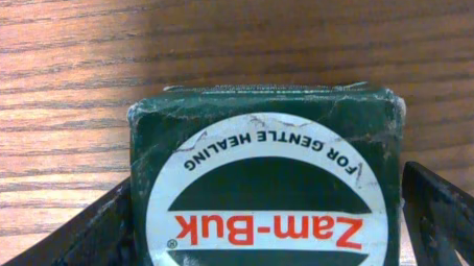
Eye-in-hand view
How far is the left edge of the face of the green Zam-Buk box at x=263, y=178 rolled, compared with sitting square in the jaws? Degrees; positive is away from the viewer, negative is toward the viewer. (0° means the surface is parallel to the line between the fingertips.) 2
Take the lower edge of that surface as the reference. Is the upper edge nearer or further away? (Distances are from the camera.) nearer
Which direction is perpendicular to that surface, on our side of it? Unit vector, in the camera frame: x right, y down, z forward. x=-0.12, y=0.20, z=-0.97
